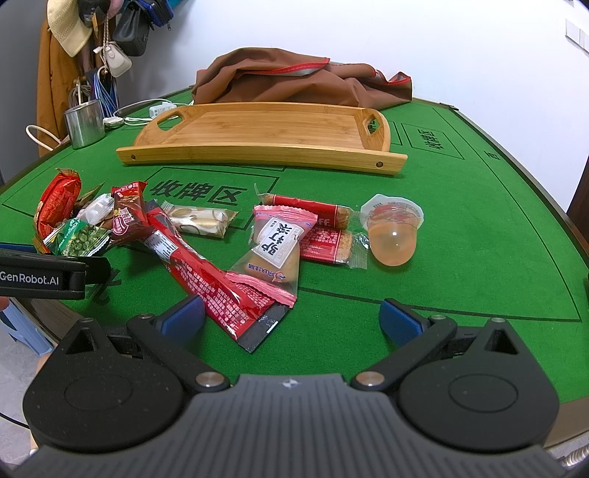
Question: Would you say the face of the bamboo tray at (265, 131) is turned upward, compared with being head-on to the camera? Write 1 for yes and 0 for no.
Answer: 1

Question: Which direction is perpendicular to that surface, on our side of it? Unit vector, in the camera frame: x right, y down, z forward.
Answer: x=0.02, y=-0.77, z=-0.63

